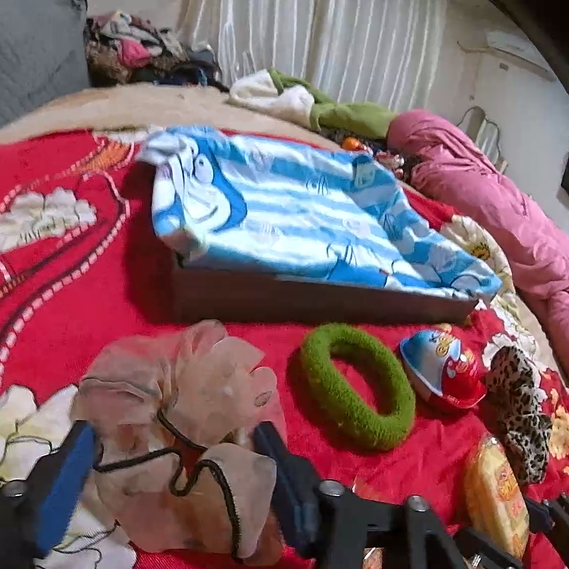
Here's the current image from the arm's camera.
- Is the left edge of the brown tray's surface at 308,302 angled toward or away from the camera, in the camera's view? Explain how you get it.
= Normal (right, down, forward): [0.36, 0.56, -0.74]
Result: Toward
